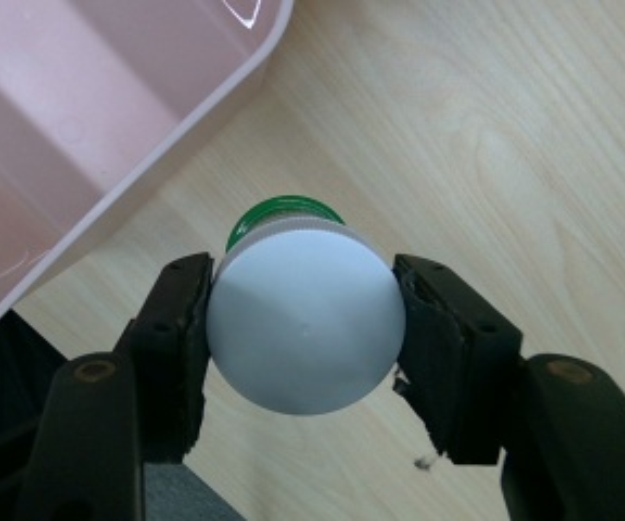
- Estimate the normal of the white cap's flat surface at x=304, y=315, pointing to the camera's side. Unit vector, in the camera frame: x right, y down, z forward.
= [0.12, 0.24, -0.96]
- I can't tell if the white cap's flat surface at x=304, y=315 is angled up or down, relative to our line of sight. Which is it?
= down
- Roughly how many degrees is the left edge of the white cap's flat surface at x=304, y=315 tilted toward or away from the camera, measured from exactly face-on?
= 6° toward
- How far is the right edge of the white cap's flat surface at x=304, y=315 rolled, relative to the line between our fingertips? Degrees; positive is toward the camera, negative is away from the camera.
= 0
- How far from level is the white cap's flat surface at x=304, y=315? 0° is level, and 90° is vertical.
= 2°
